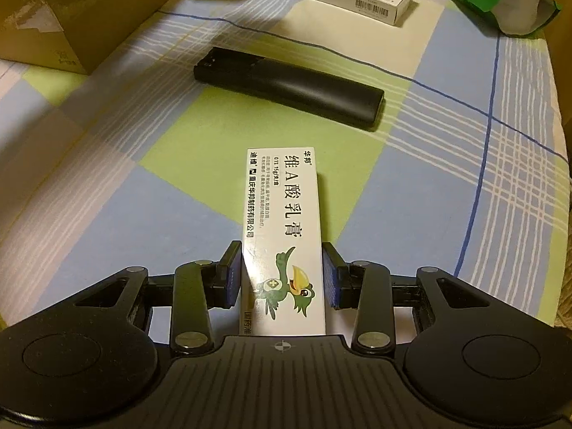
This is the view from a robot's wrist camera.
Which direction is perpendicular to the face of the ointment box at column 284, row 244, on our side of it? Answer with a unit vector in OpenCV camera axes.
[-0.04, -0.43, -0.90]
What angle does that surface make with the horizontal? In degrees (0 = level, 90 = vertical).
3°.
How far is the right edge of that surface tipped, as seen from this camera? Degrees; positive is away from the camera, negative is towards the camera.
-2
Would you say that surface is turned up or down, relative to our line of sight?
Up.
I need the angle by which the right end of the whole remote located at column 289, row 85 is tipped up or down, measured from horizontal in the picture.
16° down.
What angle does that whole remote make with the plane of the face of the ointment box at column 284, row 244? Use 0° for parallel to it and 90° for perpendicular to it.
1°.
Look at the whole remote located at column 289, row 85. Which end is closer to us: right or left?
The right end.
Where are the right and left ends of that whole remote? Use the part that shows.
column 381, row 115 and column 195, row 61
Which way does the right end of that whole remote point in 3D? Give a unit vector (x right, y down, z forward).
[0.91, 0.38, -0.19]
